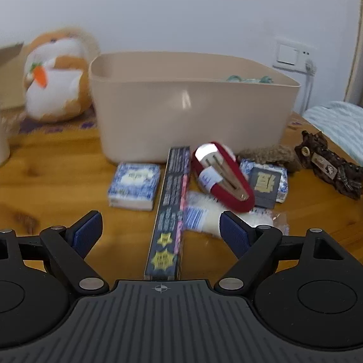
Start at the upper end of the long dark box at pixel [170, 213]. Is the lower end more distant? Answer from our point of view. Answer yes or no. No.
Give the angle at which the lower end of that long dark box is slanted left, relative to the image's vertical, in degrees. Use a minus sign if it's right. 9
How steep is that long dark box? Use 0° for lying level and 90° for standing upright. 4°.
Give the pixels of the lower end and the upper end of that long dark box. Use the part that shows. [159, 281] and [180, 145]
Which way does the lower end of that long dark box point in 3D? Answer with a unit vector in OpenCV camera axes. [-0.08, 0.68, -0.73]
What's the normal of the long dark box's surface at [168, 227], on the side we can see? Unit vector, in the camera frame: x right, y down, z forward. [-0.11, -0.73, -0.67]
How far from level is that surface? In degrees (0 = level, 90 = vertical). 12°.
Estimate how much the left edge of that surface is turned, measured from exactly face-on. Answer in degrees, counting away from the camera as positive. 10
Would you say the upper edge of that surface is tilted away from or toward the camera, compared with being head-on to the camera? Away from the camera.
